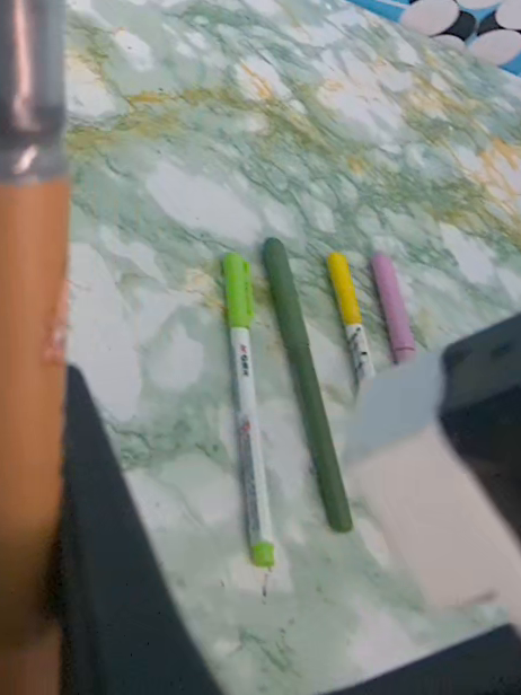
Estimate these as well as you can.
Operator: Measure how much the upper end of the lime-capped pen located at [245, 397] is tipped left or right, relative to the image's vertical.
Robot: Left by 5°.
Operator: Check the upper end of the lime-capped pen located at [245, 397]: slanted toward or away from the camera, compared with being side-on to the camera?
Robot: Away from the camera.
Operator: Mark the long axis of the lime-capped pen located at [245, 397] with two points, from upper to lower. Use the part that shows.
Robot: [232, 253] and [261, 566]
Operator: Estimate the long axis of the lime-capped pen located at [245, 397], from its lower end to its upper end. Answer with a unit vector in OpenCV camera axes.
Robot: x=-0.04, y=-0.93, z=0.36
